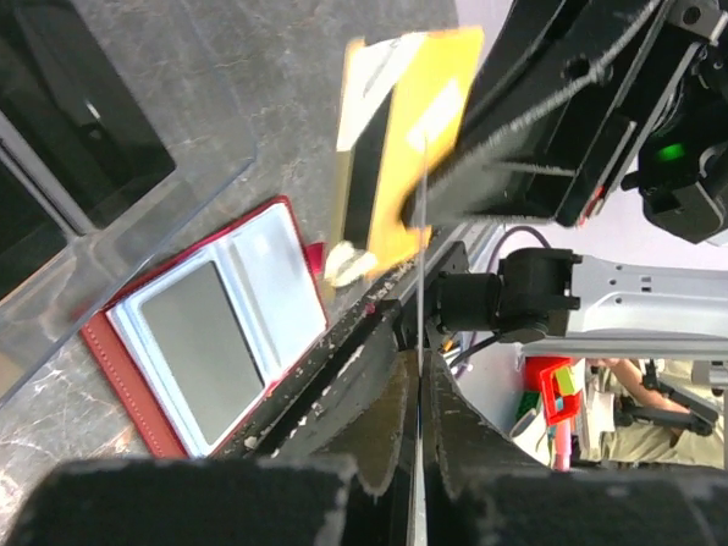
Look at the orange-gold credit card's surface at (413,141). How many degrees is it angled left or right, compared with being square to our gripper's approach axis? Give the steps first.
Normal (right, down, forward): [0.64, 0.53, -0.56]
Fingers: [0.07, -0.74, 0.66]
Result: Right by 44 degrees
